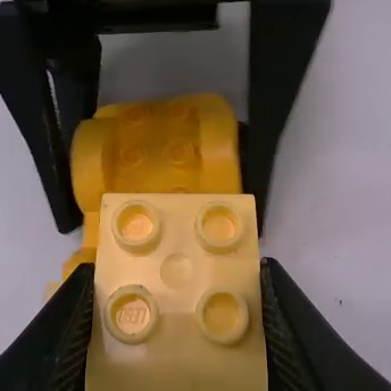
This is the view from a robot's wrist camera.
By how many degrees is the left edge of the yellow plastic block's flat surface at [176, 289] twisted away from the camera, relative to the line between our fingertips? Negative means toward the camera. 1
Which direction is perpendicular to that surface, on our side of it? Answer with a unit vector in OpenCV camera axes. x=0.02, y=-0.32, z=-0.95
